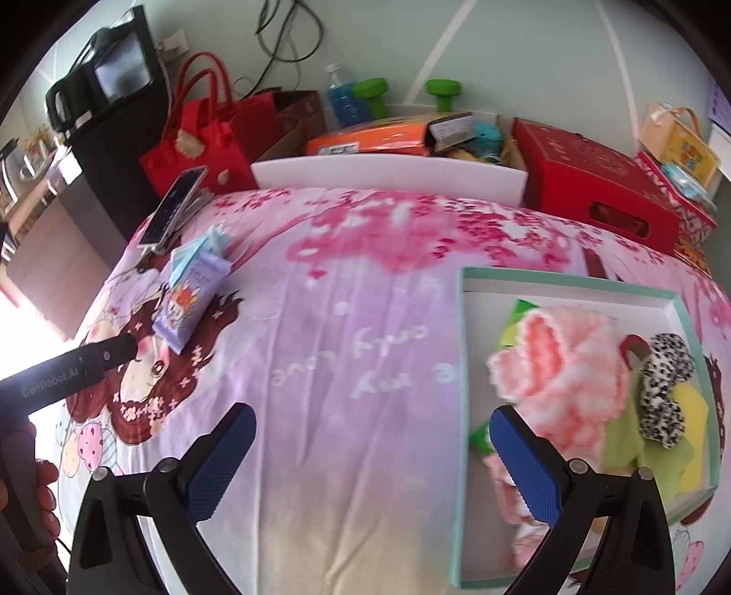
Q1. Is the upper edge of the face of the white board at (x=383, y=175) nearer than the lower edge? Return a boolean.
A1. True

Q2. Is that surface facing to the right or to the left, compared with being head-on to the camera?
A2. Left.

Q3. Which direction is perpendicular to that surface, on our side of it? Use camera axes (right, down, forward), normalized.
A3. (-0.27, 0.65, -0.71)

